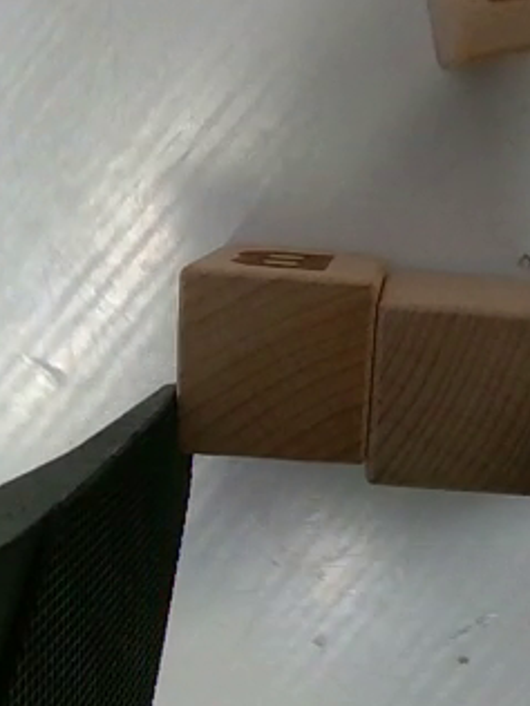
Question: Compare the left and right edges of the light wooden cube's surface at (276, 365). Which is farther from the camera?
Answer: left

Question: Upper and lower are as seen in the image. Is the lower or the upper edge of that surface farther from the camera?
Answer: lower

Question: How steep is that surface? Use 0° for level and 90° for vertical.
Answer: 4°

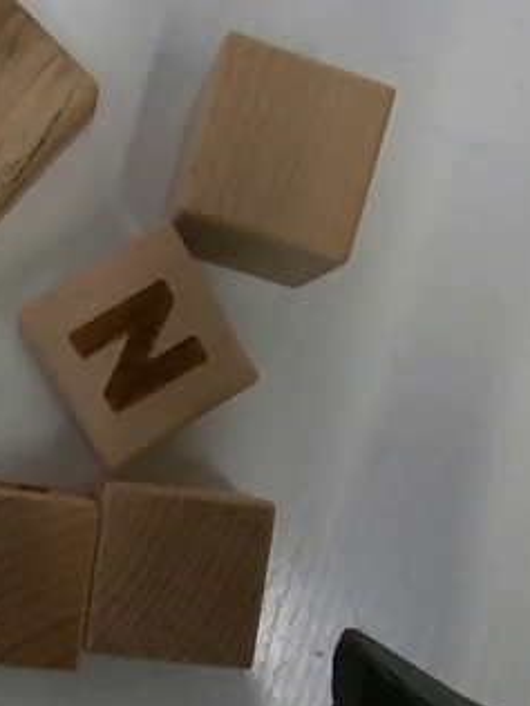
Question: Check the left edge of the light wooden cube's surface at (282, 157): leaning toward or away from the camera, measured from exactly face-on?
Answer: toward

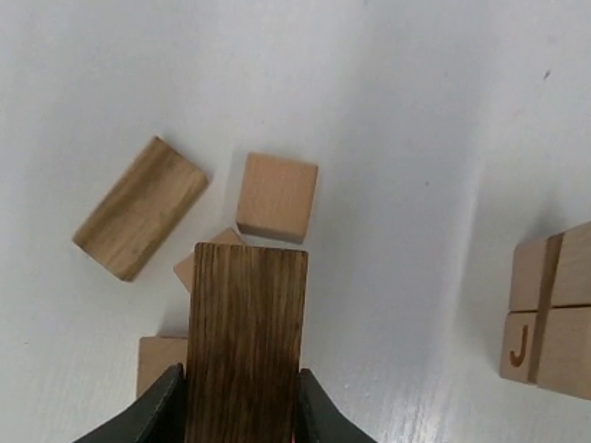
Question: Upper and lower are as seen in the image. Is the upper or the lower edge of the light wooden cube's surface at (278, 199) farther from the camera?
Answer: upper

